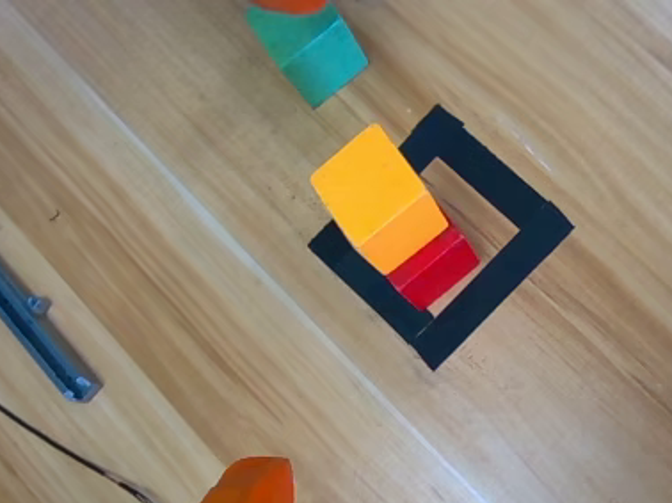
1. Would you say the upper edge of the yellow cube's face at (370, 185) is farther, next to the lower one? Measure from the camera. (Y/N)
Y
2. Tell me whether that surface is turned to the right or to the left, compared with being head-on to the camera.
Left
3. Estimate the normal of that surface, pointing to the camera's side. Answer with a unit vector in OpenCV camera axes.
[-0.37, -0.31, -0.88]
